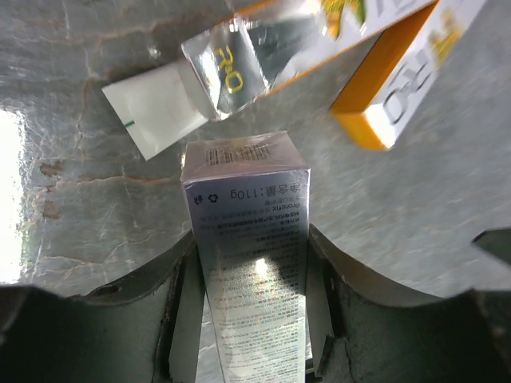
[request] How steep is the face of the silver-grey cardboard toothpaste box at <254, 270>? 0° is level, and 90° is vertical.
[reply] 23 deg.
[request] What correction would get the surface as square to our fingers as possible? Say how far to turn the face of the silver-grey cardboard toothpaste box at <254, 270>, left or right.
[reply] Turn it 12 deg left.
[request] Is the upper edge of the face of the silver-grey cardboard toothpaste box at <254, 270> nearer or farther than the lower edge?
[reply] Nearer.
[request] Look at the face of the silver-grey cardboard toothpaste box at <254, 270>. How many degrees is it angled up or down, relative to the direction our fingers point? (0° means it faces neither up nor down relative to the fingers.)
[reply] 22 deg up.
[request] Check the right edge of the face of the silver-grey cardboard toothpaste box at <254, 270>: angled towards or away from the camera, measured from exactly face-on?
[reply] Away from the camera.
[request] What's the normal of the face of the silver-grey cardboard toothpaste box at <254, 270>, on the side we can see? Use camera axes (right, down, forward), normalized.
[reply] x=0.18, y=0.46, z=-0.87
